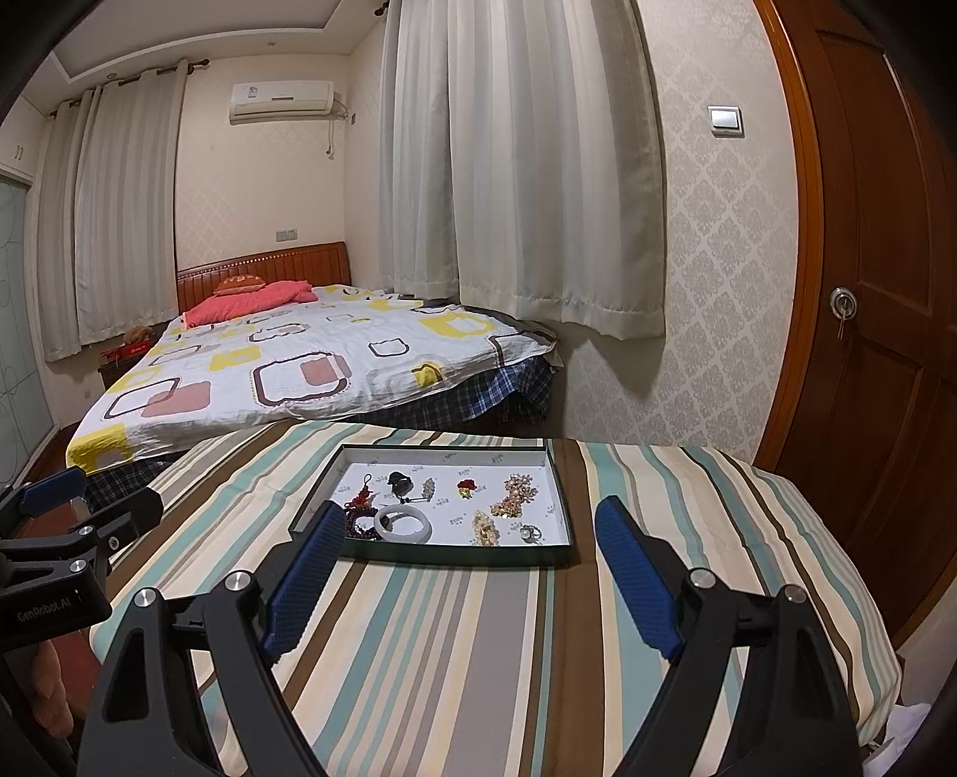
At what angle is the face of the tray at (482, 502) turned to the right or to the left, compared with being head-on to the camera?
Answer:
0 degrees.
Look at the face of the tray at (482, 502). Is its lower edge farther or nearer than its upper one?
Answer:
Nearer.
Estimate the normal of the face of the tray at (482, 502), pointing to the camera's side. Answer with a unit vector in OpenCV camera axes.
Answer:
[-0.01, -0.92, -0.38]
